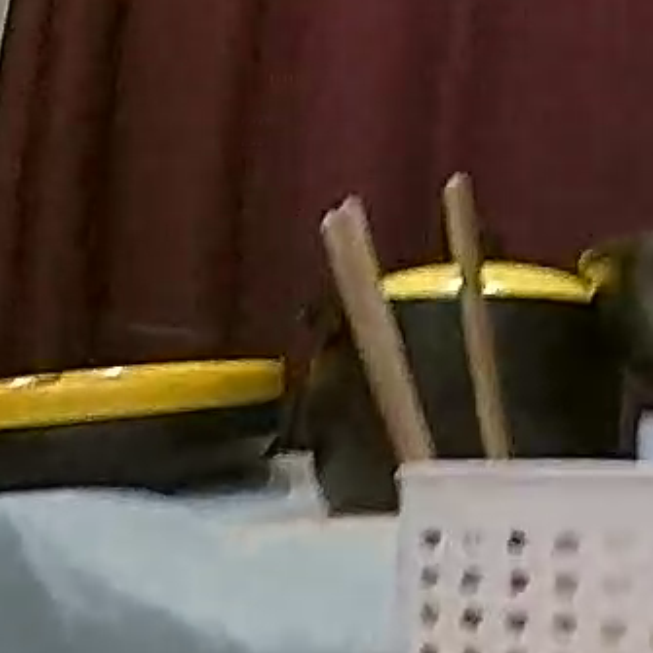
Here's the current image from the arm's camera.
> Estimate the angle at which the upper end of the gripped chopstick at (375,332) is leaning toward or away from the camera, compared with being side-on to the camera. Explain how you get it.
Ends: upper (333,202); lower (418,464)
Axis, lower to upper (right, down, forward): x=-0.33, y=-0.94, z=0.00
Result: Toward by 1°
